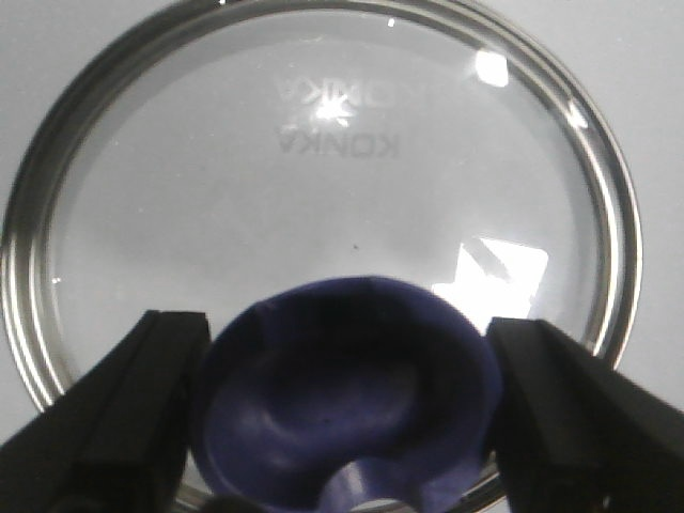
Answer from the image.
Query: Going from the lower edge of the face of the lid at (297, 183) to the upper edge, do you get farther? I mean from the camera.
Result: nope
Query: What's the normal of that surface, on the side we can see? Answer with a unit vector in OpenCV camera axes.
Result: x=0.06, y=0.33, z=-0.94
